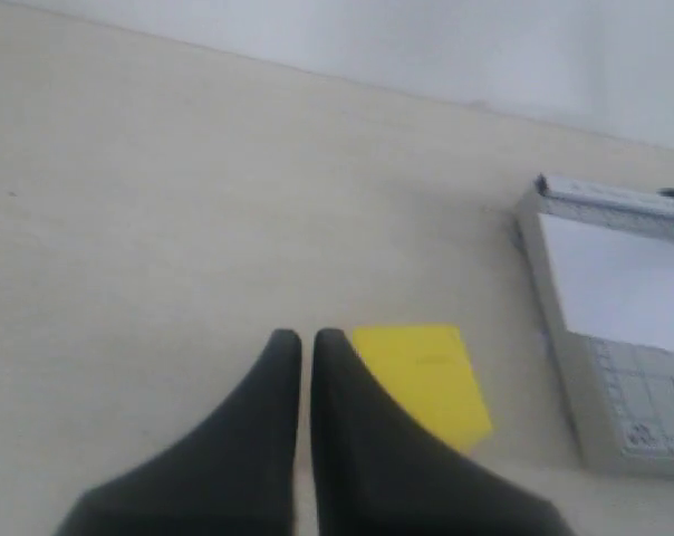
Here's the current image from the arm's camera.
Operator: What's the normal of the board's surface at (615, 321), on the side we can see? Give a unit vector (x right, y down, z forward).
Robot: [0.20, -0.61, -0.76]
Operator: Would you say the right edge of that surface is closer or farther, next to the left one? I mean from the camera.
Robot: Farther
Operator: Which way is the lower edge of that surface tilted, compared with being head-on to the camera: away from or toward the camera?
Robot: Toward
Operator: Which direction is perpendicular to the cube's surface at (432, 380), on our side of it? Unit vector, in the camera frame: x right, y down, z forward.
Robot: [0.20, -0.59, -0.78]
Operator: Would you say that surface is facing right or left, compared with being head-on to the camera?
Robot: Right
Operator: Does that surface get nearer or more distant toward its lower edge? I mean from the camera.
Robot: Nearer
